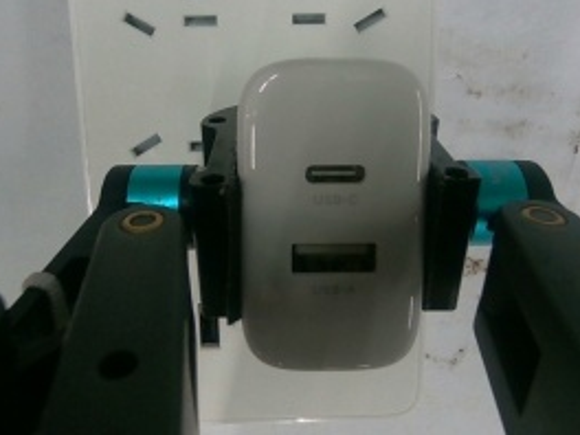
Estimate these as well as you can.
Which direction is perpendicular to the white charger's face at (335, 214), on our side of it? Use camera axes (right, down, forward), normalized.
x=0.03, y=0.25, z=-0.97
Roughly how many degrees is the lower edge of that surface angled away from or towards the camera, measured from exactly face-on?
14° away
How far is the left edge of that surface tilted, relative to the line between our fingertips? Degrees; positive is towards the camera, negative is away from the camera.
0
